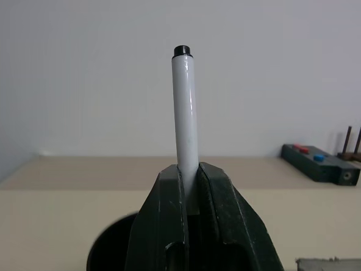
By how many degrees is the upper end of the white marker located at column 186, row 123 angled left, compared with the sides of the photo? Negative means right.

3

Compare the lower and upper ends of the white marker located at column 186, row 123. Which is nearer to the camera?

the lower end

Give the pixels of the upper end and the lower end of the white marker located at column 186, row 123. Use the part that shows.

column 181, row 45 and column 190, row 197

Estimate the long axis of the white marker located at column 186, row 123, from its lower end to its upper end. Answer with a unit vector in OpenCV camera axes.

x=-0.05, y=-0.98, z=0.18

